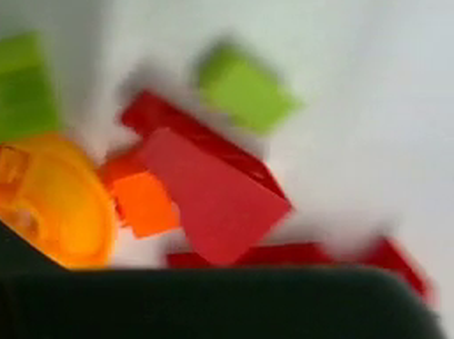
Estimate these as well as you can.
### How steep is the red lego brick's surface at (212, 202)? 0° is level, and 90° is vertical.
13 degrees

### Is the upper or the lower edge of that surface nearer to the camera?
upper

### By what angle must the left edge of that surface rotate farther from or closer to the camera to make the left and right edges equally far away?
turn it farther from the camera by 3 degrees

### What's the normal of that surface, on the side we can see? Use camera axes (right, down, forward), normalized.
x=0.06, y=0.49, z=-0.87

